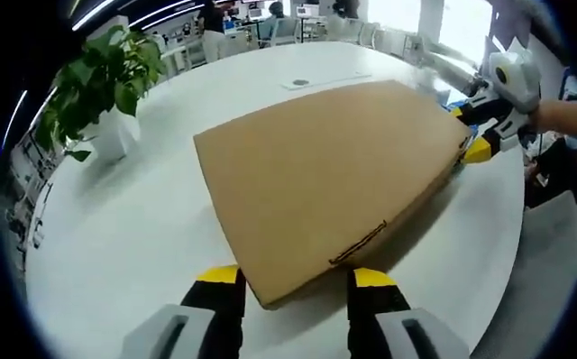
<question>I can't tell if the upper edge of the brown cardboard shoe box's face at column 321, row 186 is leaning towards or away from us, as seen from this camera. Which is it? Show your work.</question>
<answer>Normal (right, down, forward): x=-0.04, y=-0.62, z=-0.78
Result: Away</answer>
